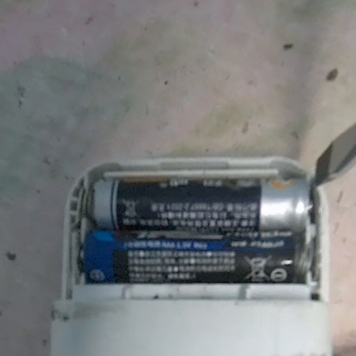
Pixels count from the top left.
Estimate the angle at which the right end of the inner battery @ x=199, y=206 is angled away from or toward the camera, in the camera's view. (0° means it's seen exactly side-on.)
2° toward the camera
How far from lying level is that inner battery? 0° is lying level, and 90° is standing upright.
5°
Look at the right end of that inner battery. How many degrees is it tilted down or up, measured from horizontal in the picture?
0°
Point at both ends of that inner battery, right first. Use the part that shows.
x=310, y=207 and x=90, y=206
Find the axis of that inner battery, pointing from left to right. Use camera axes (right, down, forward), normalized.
[1.00, 0.00, -0.07]
